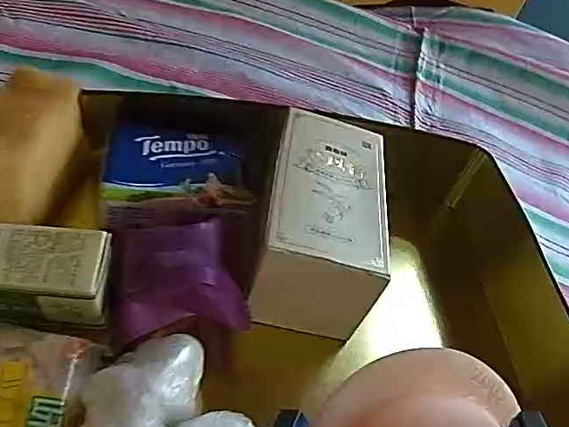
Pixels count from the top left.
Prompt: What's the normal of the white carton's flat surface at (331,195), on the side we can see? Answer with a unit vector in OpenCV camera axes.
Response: (0.28, -0.67, -0.69)

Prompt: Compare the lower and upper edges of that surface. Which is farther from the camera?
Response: upper

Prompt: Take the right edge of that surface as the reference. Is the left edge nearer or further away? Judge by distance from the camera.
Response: nearer

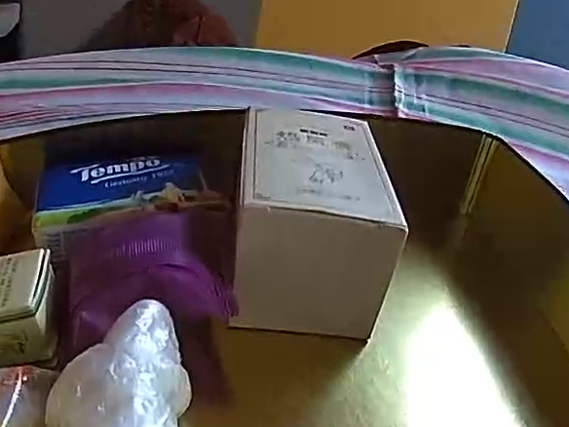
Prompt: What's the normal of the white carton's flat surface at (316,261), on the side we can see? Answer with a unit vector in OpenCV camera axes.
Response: (0.04, 0.51, -0.86)

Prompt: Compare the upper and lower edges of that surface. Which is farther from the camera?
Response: lower

